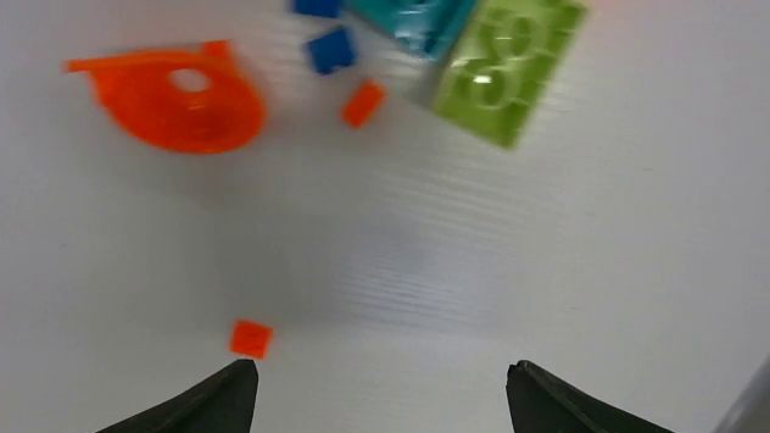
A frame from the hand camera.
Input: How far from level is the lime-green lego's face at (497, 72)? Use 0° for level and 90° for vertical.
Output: 5°
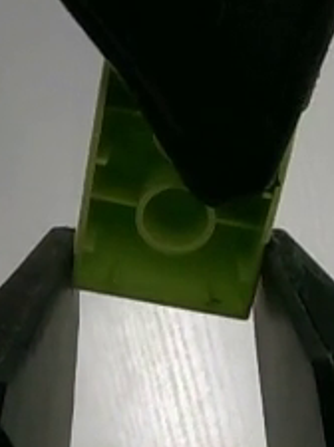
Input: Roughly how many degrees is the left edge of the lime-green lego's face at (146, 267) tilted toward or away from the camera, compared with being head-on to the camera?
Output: 5° toward
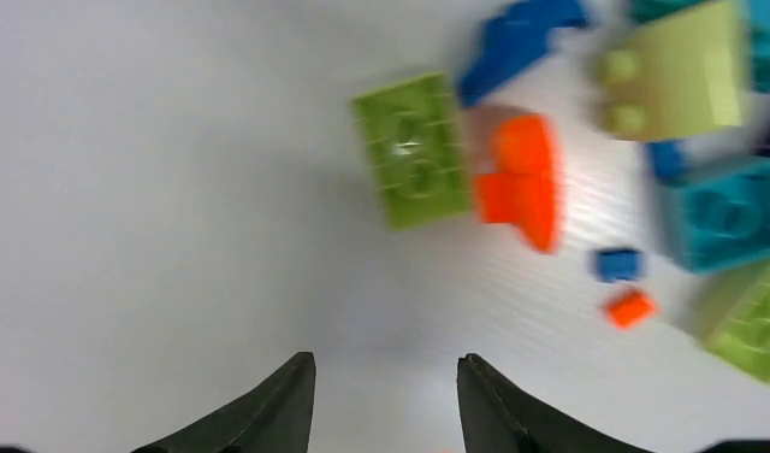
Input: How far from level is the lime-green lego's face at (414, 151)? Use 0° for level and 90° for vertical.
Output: 4°
